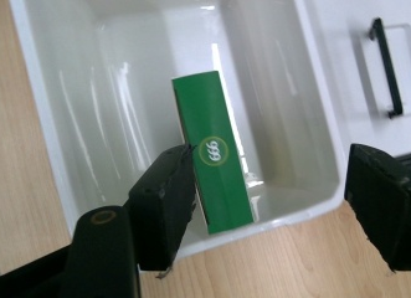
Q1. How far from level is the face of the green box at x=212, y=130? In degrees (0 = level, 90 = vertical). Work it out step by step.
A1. Normal (right, down, forward): x=-0.02, y=-0.07, z=-1.00
Up: x=0.02, y=-0.04, z=-1.00
Result: 2 degrees

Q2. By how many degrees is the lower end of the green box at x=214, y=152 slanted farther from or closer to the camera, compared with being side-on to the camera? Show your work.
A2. Ends: lower x=230, y=229; upper x=198, y=73
Axis, upper to lower (right, down, forward): x=0.20, y=0.98, z=-0.04
Result: closer to the camera by 2 degrees

